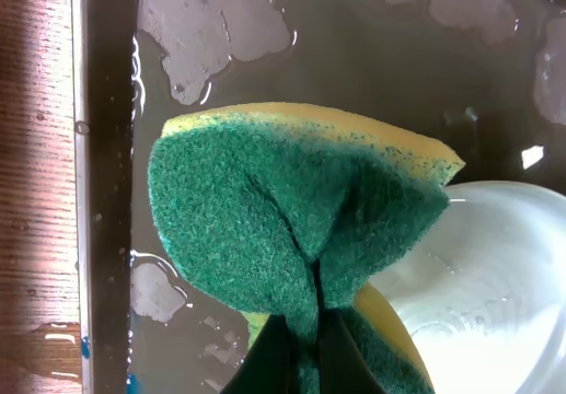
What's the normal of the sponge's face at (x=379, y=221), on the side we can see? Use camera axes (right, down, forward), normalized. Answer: (0.00, 0.08, -1.00)
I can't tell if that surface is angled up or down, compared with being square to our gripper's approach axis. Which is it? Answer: up
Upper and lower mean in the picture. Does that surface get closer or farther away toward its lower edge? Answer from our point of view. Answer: farther away
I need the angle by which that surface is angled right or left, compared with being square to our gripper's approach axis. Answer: 4° right
